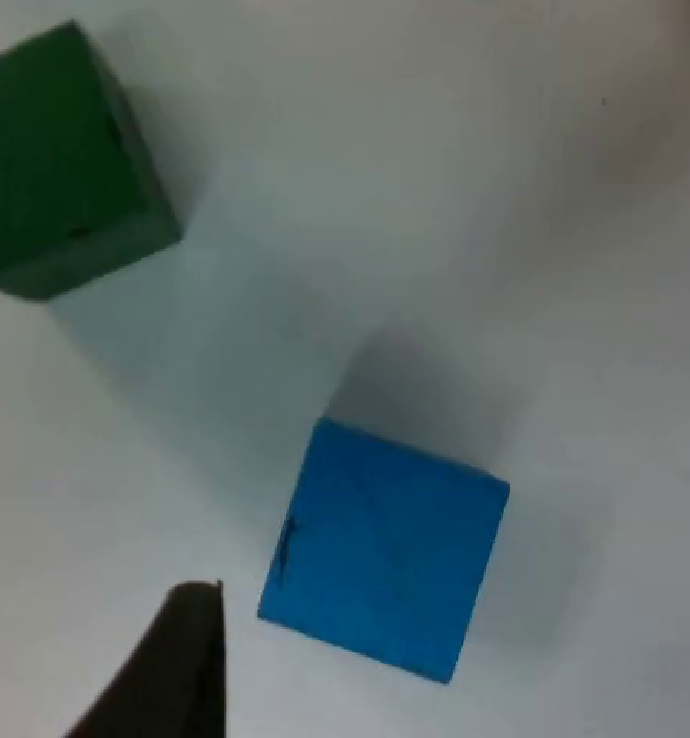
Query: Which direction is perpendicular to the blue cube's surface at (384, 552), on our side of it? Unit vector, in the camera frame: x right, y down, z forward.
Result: [0.00, -0.06, -1.00]
